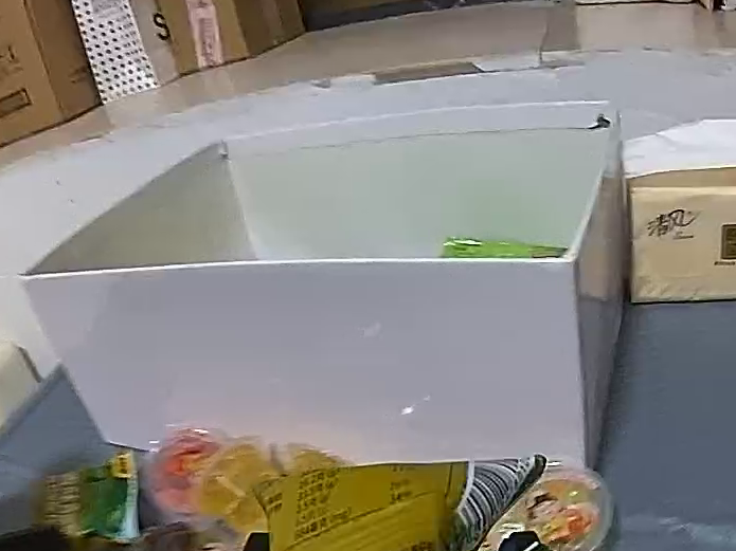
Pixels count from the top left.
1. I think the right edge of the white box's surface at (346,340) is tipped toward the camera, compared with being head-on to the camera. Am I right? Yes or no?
Yes.
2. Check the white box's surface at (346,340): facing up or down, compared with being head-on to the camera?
Down.
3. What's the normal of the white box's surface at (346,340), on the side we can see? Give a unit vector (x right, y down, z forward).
x=-0.38, y=0.50, z=-0.78
